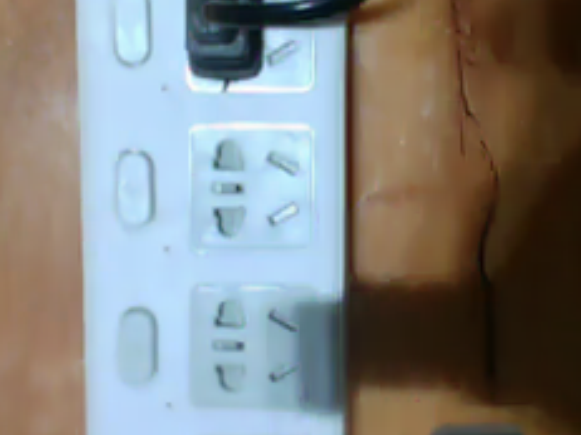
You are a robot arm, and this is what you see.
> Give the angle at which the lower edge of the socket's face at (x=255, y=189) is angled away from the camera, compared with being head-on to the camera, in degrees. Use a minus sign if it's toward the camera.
7
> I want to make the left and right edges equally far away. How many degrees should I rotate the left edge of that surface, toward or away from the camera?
turn it 3° toward the camera
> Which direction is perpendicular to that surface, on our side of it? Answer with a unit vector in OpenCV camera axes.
(-0.02, 0.14, -0.99)
